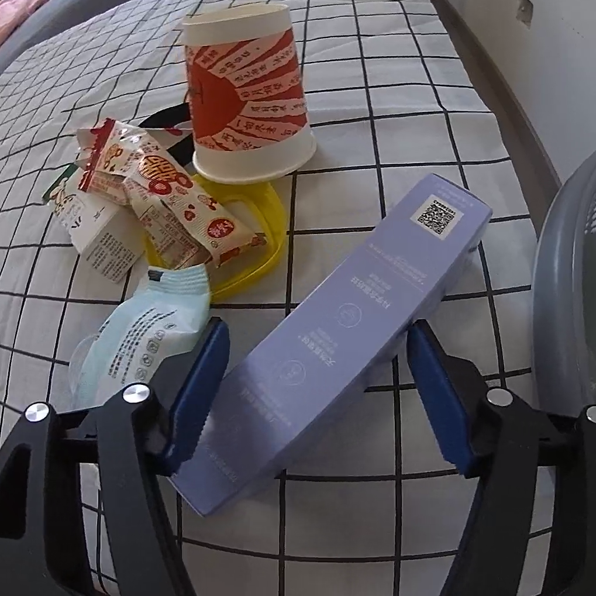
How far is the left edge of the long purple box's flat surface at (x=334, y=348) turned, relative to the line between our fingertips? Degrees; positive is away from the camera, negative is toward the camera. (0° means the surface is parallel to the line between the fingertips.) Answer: 7
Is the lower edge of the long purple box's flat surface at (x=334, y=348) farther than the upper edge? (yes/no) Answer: No.
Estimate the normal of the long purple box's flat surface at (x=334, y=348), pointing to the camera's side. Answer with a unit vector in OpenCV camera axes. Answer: x=-0.18, y=-0.39, z=-0.91
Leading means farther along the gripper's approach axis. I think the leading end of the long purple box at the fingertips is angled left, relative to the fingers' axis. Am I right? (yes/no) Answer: No.
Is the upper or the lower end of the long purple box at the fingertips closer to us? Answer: Lower.
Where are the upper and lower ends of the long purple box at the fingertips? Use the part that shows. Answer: (x=462, y=185) and (x=181, y=498)
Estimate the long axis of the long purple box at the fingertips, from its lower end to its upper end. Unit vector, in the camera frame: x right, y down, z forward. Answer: x=0.67, y=-0.72, z=0.17
